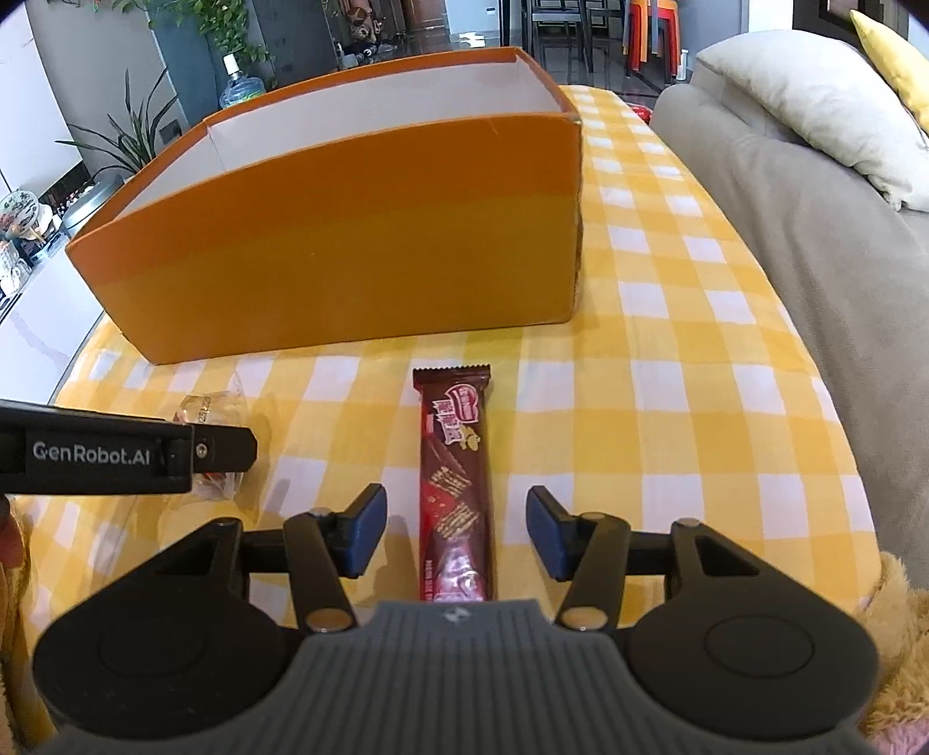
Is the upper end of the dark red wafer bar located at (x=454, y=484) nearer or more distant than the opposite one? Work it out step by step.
Ends: upper (x=450, y=366); lower (x=459, y=602)
Axis, lower to upper (right, down, forward): x=-0.04, y=-0.78, z=0.63
Result: More distant.
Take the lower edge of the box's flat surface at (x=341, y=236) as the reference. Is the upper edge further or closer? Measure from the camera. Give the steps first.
Normal (right, down, forward): x=0.00, y=0.77, z=-0.63
Result: Closer.
